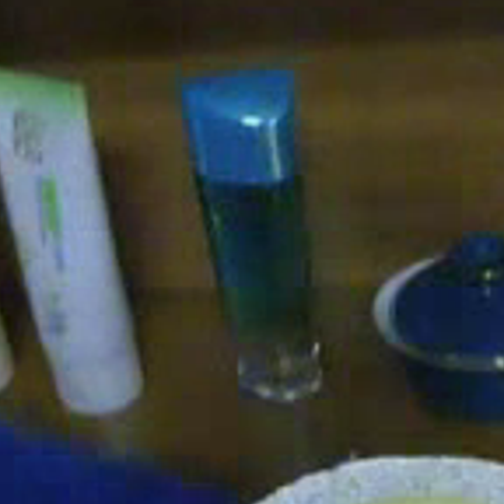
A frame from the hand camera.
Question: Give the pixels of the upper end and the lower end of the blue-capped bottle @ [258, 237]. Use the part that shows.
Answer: [234, 71] and [285, 402]

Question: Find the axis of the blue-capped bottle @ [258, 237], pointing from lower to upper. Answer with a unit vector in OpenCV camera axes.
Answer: [-0.12, -0.83, -0.55]

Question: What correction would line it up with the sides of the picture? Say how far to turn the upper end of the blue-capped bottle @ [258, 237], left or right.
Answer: Turn it right by 9°.

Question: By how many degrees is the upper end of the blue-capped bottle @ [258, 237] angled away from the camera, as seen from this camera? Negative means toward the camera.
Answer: -33

